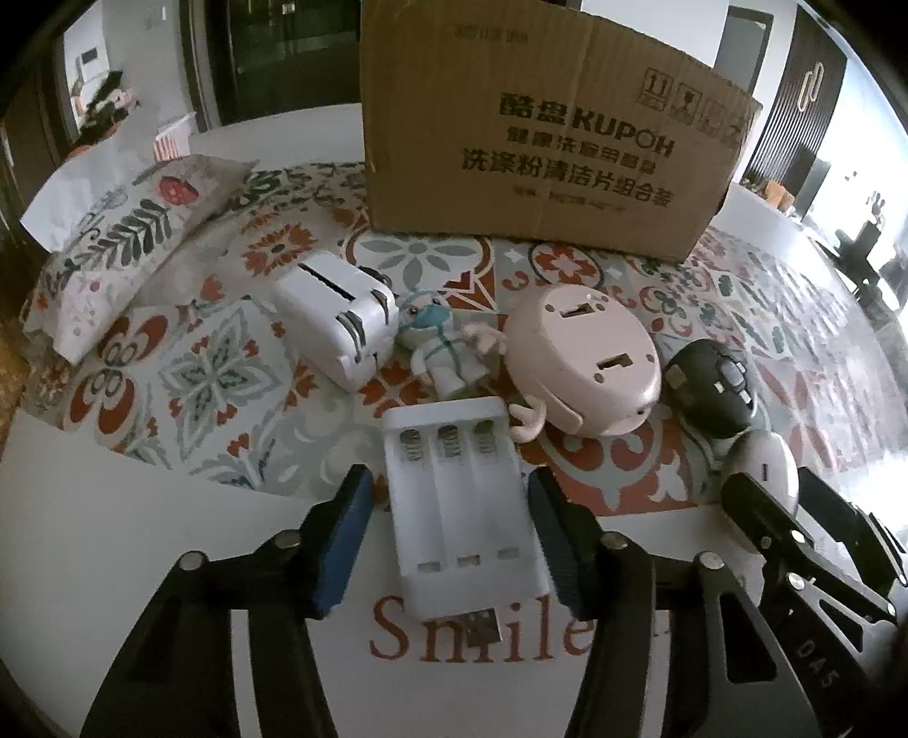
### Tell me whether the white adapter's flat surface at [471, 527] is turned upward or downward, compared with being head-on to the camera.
upward

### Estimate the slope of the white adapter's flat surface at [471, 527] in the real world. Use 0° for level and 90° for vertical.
6 degrees

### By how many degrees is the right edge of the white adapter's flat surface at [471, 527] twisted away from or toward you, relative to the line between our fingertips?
away from me by 1 degree

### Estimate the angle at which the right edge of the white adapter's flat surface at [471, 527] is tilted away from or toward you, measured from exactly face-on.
away from me by 5 degrees

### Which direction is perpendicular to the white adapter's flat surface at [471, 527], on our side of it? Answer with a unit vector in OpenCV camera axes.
(0.03, -0.64, -0.77)

